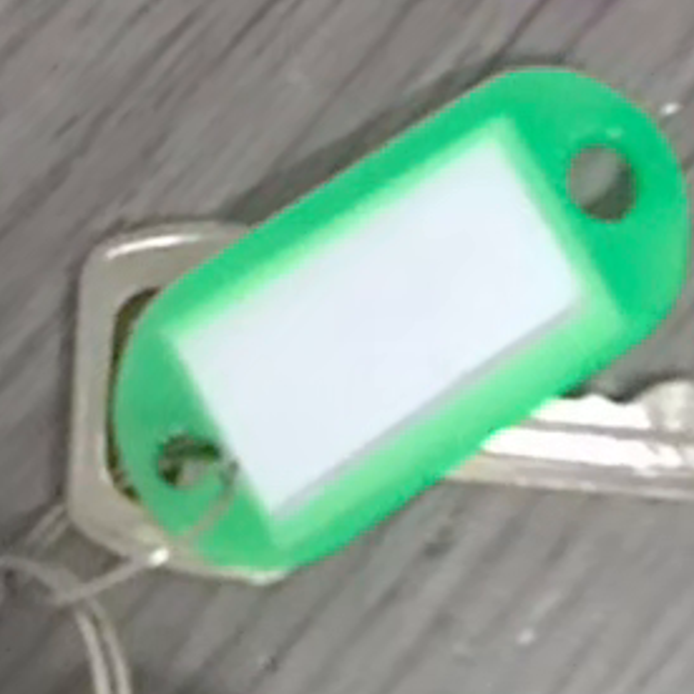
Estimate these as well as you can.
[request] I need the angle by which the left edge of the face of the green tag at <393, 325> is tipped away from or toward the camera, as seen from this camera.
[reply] 16° toward the camera
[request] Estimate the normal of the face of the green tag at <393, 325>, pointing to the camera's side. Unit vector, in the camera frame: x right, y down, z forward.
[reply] x=0.24, y=-0.10, z=-0.97
